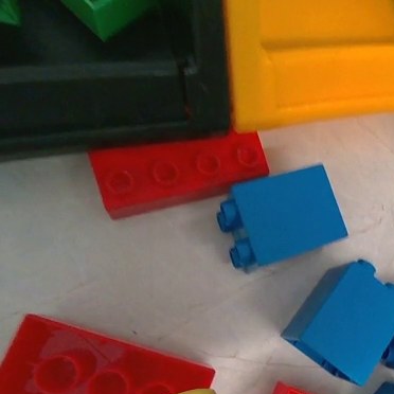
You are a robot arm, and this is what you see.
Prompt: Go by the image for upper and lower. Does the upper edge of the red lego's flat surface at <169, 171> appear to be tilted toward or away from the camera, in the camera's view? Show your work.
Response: Normal (right, down, forward): [0.07, -0.15, -0.99]
Result: away from the camera

